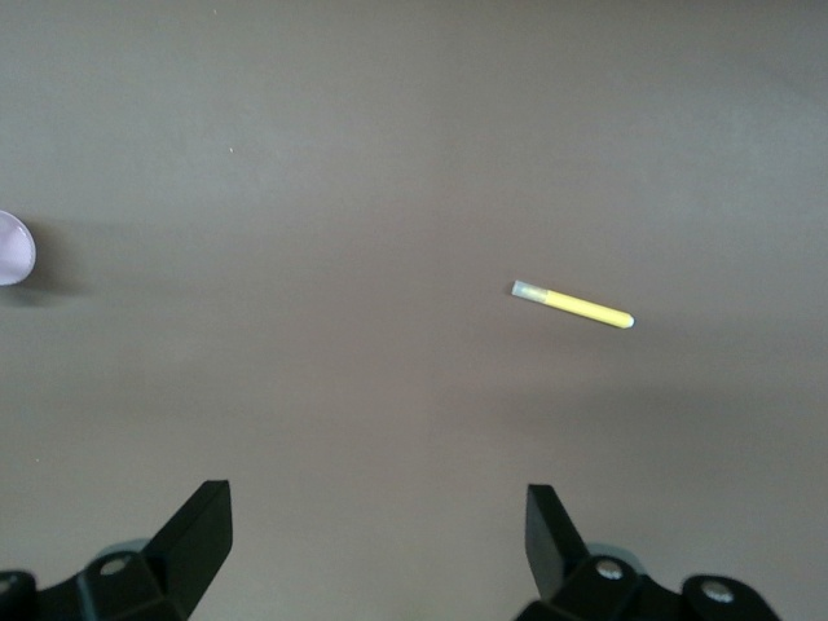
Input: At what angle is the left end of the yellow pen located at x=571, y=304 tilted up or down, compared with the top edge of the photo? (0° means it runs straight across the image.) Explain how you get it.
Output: Ends: left x=513, y=287; right x=633, y=323
Result: 17 degrees up
